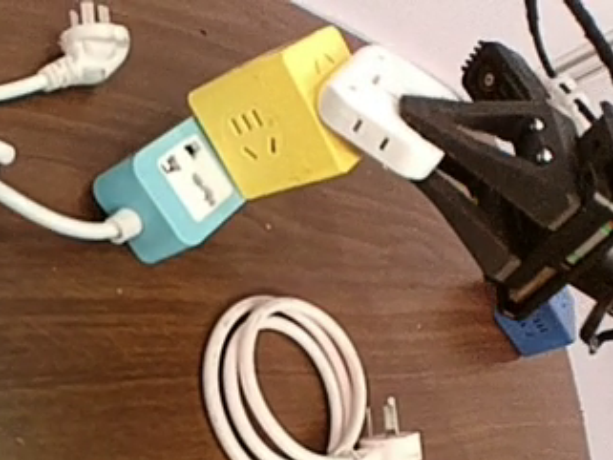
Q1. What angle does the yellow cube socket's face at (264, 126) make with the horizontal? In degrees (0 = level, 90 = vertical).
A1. 88 degrees.

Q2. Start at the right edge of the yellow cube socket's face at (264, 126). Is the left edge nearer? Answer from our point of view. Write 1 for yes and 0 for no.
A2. 0

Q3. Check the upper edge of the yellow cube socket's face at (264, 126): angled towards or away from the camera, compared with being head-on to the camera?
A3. Towards.

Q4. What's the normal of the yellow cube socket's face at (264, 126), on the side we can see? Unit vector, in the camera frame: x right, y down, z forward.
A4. x=-0.44, y=0.41, z=-0.80

